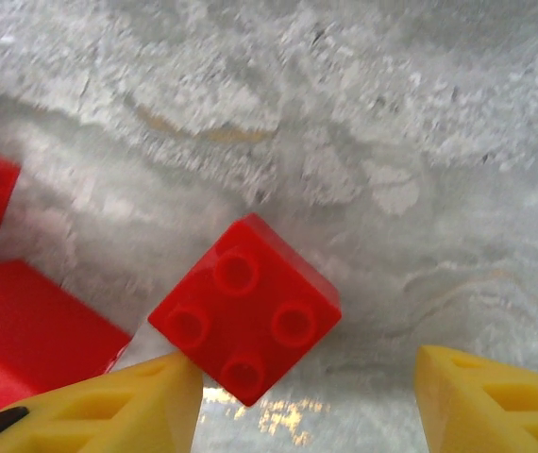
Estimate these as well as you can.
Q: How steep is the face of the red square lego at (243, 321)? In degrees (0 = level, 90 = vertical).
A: 3°
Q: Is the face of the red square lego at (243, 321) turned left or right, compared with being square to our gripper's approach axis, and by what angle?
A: 2° right
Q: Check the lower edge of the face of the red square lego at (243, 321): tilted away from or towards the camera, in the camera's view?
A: away
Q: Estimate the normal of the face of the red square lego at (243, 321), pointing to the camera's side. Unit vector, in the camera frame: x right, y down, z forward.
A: (-0.06, 0.11, -0.99)
